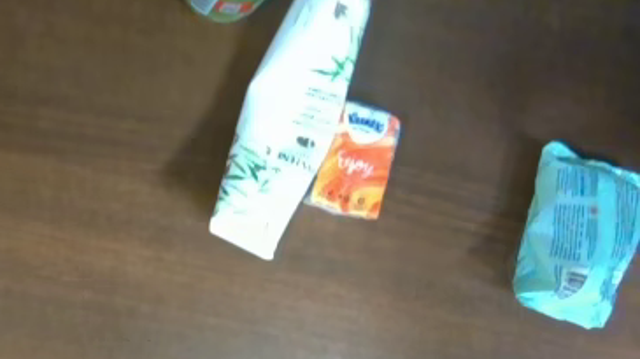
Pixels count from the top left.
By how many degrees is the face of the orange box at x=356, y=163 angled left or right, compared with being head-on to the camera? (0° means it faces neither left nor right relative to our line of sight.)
Right by 31°
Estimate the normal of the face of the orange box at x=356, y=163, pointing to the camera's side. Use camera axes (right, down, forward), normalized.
(0.47, -0.08, -0.88)
